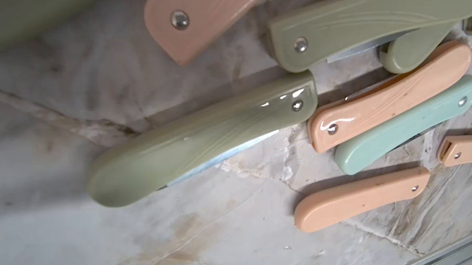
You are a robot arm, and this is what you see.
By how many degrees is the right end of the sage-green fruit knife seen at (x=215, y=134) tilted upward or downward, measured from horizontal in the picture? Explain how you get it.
Ends: right (x=316, y=86); left (x=89, y=194)
Result: upward by 25 degrees
